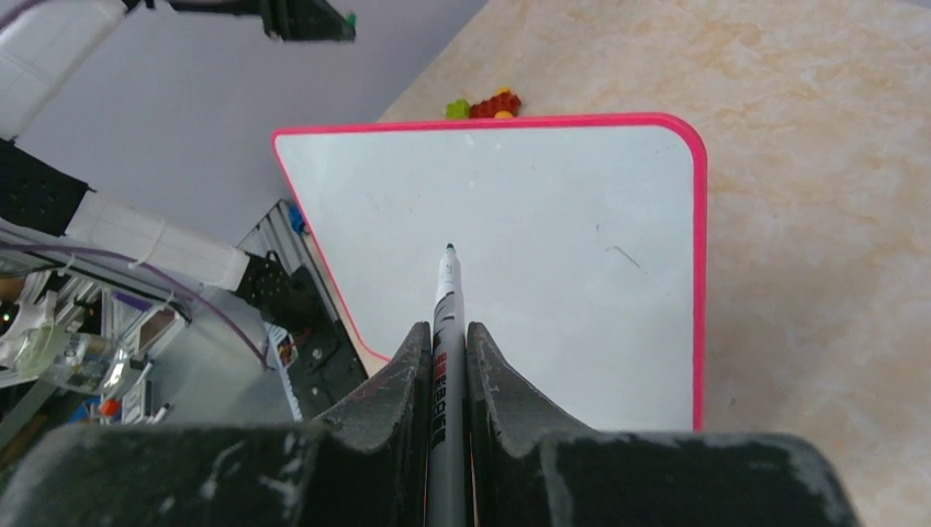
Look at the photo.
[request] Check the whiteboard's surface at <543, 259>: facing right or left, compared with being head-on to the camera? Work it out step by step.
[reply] Normal (right, down, forward): x=-0.61, y=0.52, z=-0.60
Result: left
